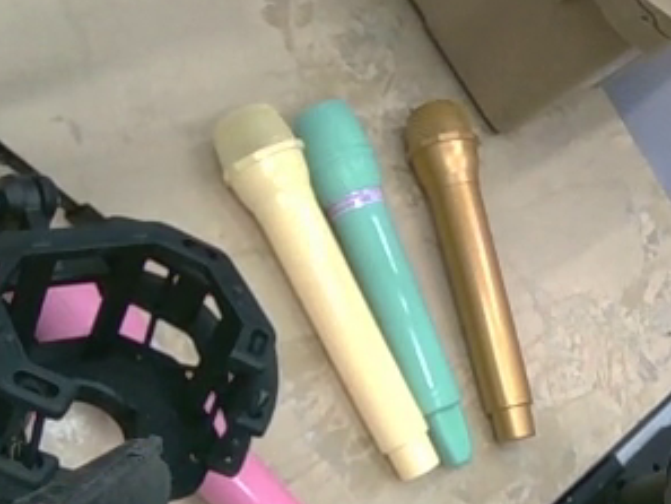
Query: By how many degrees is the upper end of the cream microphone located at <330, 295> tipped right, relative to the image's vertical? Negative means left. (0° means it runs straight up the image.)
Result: -27
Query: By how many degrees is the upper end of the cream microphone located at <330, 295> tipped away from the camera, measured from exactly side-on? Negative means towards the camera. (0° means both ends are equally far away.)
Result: 2
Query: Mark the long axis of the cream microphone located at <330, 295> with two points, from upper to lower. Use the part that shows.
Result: <236, 110> and <423, 474>
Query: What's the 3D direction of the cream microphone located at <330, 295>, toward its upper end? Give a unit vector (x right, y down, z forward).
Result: x=-0.45, y=-0.89, z=0.07
